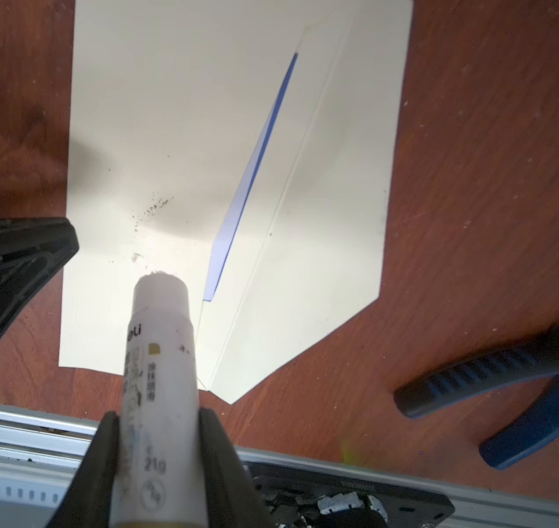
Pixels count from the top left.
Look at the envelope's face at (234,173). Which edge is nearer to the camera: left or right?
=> Left.
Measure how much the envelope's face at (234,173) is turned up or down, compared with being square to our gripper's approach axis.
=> 2 degrees down.
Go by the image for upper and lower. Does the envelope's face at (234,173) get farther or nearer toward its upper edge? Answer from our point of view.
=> Nearer.
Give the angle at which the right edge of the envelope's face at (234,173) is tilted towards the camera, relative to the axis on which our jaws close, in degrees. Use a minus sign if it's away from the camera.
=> 2
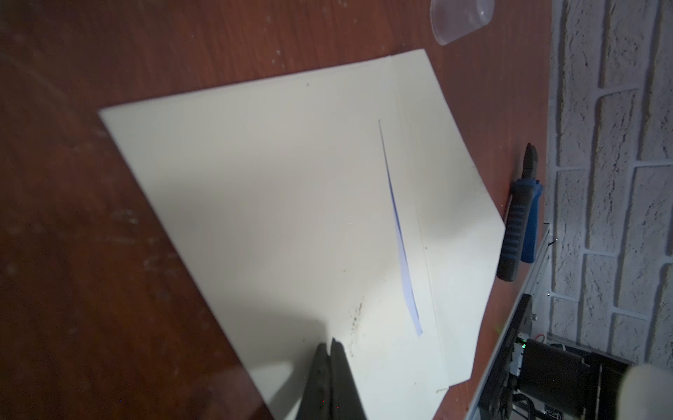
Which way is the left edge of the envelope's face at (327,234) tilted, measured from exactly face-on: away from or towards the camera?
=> Towards.
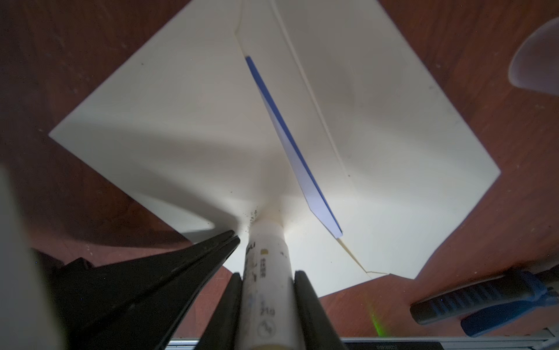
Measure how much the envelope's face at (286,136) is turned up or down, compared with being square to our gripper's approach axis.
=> 8 degrees down.
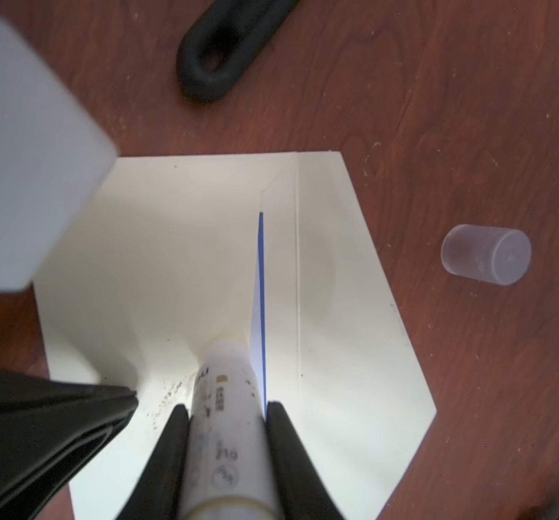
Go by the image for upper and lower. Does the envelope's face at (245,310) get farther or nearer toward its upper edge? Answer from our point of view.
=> Nearer.
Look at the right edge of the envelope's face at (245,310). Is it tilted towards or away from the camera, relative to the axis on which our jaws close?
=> Away.
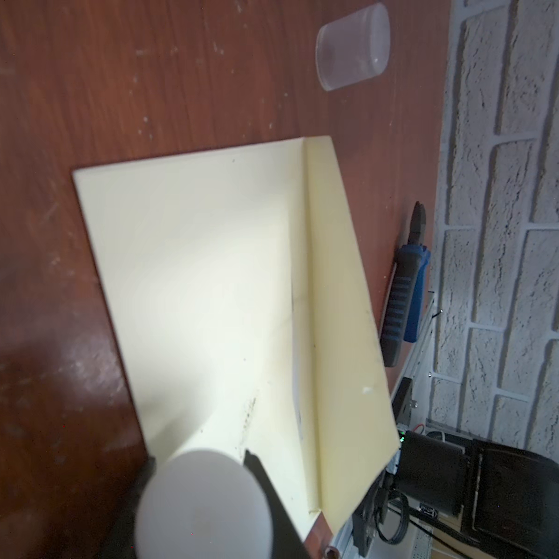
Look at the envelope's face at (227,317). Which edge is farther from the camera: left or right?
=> Right.
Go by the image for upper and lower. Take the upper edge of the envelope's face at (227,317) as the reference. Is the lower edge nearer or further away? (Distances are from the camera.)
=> Further away.
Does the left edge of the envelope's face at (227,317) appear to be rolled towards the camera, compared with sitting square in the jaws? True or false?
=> True.
